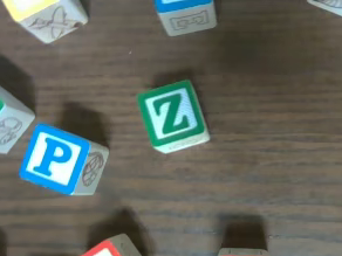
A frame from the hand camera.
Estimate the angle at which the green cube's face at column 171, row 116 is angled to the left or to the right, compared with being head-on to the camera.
to the left by 10°
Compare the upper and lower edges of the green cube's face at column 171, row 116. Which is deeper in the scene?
the upper edge
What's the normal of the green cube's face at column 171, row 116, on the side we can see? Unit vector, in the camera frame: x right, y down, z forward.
(-0.18, -0.16, -0.97)
